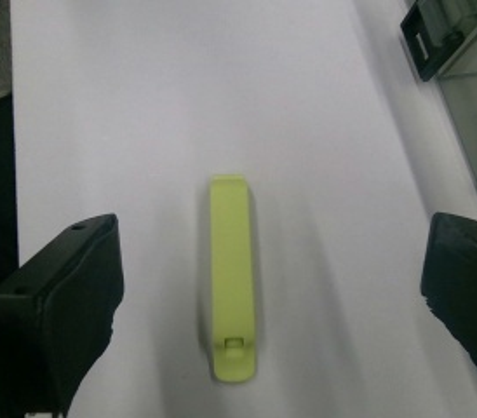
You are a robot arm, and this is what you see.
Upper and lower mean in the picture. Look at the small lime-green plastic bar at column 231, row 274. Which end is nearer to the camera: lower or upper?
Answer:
the lower end
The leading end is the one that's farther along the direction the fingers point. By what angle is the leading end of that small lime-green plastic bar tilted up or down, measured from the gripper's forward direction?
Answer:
54 deg up
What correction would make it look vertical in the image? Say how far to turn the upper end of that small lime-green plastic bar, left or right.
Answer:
turn it 2 deg right
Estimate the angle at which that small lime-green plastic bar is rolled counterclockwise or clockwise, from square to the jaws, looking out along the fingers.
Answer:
3 deg counterclockwise
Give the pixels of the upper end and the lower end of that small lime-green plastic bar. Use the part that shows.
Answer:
column 228, row 174 and column 234, row 382
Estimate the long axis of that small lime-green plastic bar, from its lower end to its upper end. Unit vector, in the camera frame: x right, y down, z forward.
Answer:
(-0.03, -0.95, 0.32)
